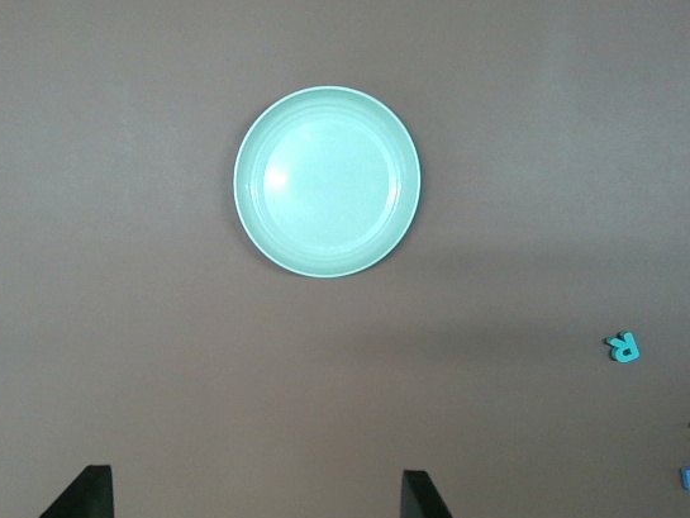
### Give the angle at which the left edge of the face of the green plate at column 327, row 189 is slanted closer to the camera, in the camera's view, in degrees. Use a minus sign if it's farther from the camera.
2

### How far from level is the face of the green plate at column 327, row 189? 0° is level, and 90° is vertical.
1 degree

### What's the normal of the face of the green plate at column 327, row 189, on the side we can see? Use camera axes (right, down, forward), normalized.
[0.08, 0.09, -0.99]

